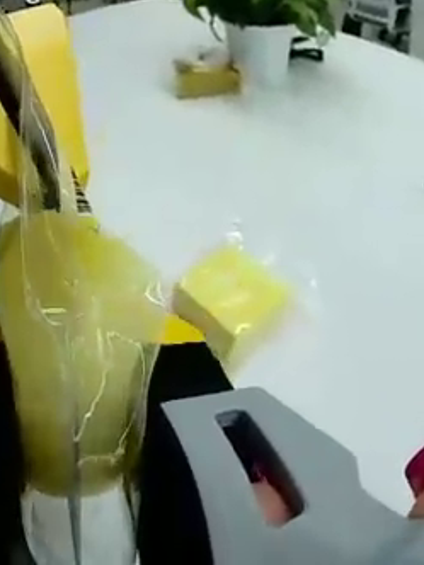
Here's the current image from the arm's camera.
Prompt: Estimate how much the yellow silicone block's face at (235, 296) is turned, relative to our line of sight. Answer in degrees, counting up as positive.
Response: 35

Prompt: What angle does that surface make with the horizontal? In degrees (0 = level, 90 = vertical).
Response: 1°

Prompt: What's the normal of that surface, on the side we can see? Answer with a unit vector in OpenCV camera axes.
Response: (0.06, -0.60, -0.80)

